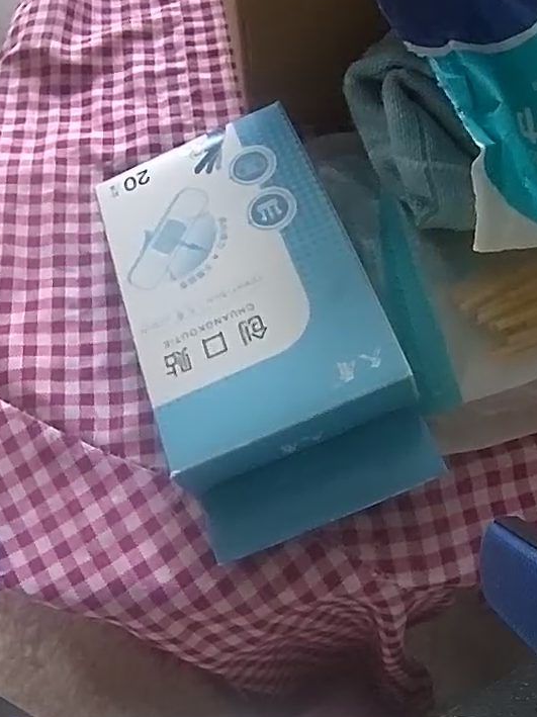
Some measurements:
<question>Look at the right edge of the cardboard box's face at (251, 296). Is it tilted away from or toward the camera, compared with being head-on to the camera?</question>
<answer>Toward.</answer>
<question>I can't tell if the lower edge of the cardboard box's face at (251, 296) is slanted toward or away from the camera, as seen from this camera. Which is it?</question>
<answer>Toward.</answer>
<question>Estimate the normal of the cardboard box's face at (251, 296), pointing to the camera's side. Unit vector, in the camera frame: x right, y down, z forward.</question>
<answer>(-0.26, -0.38, -0.89)</answer>
